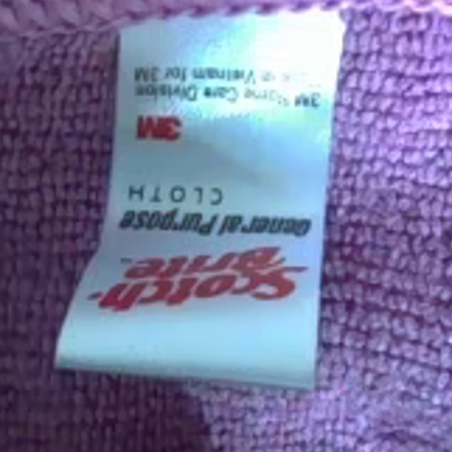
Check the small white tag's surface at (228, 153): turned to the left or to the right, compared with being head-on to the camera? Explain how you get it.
Normal (right, down, forward): x=0.23, y=0.18, z=-0.96
Result: To the right.
